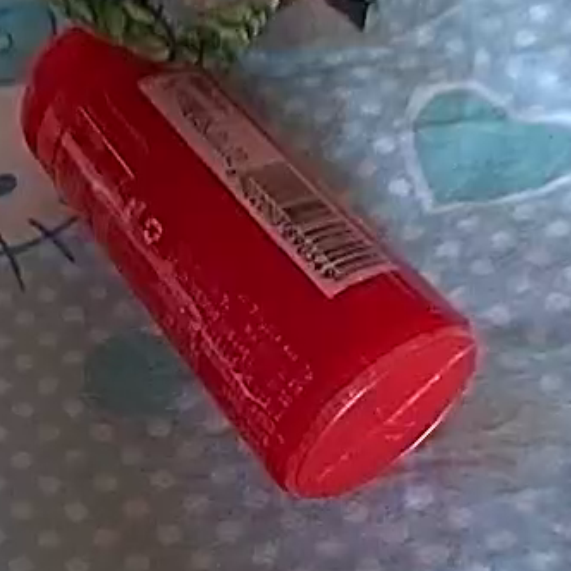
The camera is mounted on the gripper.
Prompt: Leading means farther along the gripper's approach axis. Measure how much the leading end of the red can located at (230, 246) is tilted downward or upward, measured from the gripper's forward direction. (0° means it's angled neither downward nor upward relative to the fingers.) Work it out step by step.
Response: Ends: upper (57, 35); lower (410, 450)
Axis, lower to upper (right, down, forward): x=-0.55, y=-0.63, z=0.55
Fingers: x=0.02, y=-0.50, z=0.86
Result: 19 degrees up

